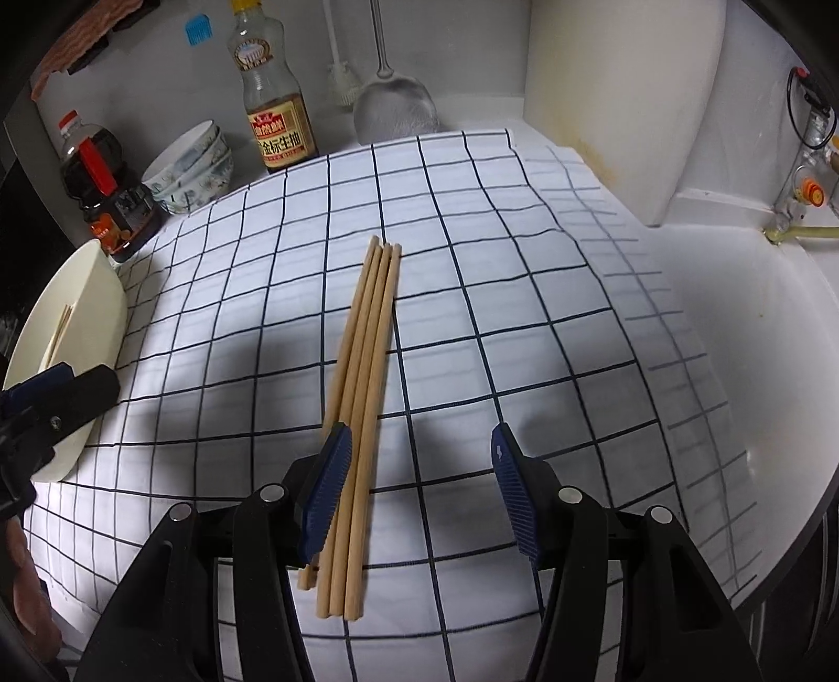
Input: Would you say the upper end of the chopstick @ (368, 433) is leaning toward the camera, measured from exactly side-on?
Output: no
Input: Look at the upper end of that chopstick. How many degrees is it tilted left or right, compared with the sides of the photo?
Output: right by 7 deg
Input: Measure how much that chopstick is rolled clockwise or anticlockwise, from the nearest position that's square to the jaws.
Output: clockwise by 5 deg
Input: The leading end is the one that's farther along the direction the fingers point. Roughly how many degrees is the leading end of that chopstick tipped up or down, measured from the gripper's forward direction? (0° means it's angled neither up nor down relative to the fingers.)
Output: up by 46 deg
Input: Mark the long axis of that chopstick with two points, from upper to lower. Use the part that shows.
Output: (397, 244) and (350, 620)
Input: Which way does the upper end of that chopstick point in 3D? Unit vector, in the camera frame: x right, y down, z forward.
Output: x=0.07, y=-0.84, z=0.53
